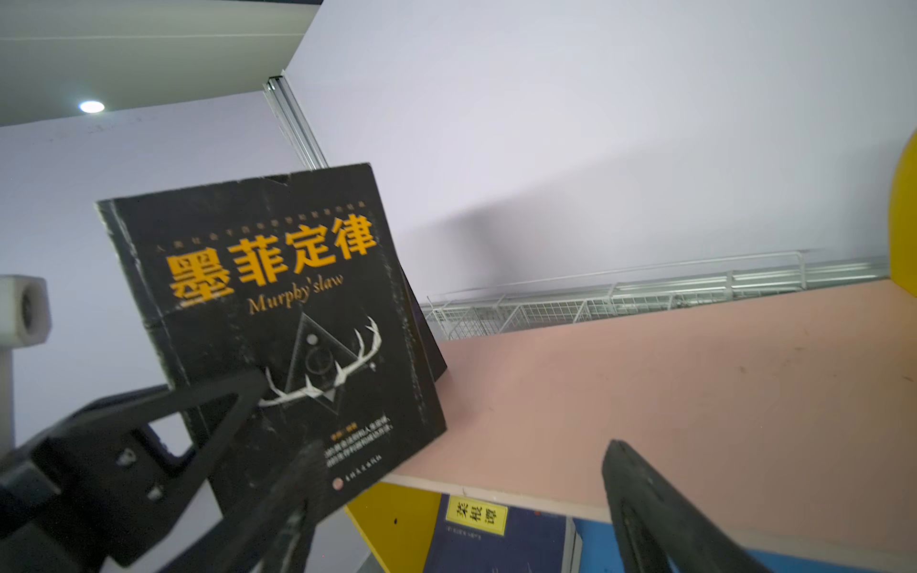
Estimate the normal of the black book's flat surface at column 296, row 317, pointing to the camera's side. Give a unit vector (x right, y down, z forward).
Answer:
(0.53, -0.03, -0.84)
